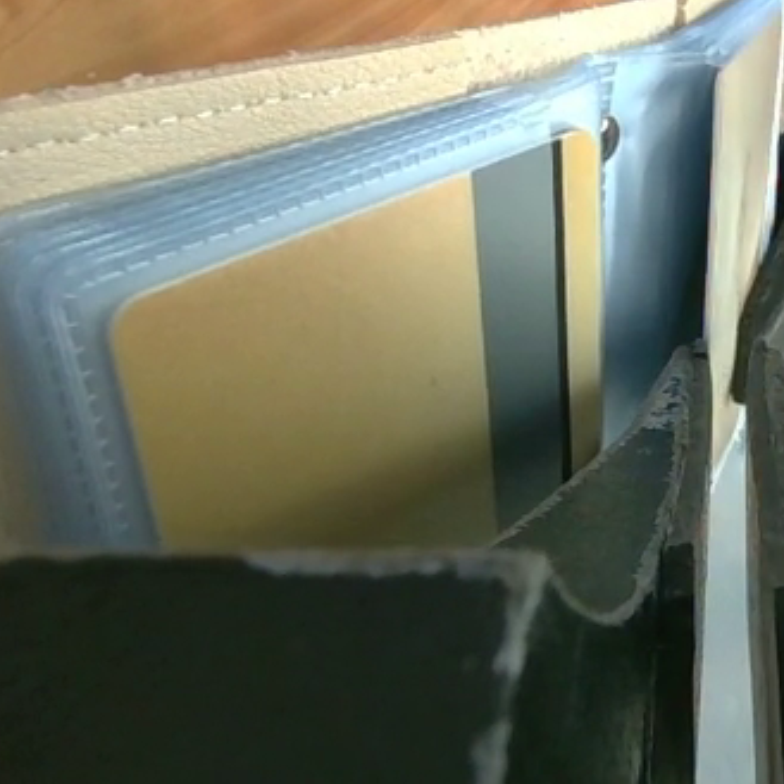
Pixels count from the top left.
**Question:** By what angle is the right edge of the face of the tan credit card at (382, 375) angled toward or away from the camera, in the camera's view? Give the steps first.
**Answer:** Normal (right, down, forward): x=0.73, y=0.29, z=-0.62
Result: 49° away

